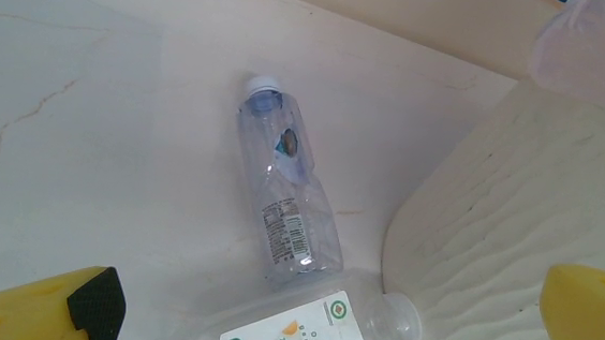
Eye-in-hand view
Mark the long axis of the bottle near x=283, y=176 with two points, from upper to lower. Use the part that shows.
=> x=258, y=76 and x=310, y=280
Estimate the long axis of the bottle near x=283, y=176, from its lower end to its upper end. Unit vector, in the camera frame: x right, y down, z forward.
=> x=-0.24, y=-0.79, z=0.56
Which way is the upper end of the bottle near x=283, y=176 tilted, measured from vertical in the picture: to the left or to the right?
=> left
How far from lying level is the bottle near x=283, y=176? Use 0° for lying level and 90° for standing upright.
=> 8 degrees
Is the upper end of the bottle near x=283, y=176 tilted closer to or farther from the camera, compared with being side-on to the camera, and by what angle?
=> 36 degrees farther
